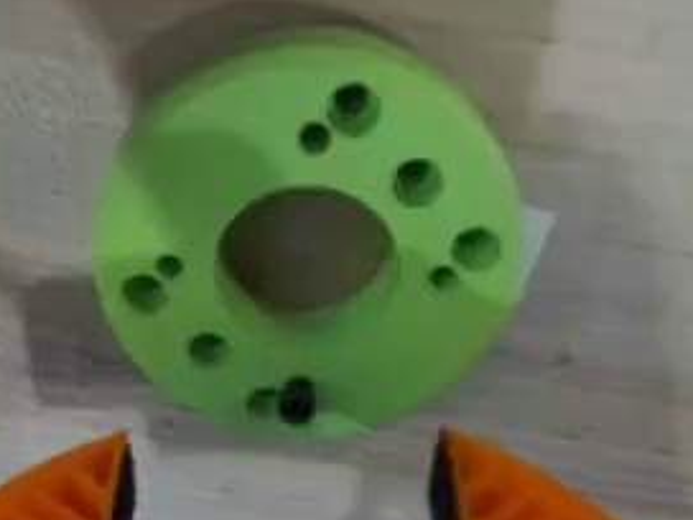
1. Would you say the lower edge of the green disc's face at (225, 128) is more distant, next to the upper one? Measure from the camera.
Yes
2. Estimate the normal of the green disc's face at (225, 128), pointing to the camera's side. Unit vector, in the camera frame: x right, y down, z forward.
(0.05, 0.45, -0.89)
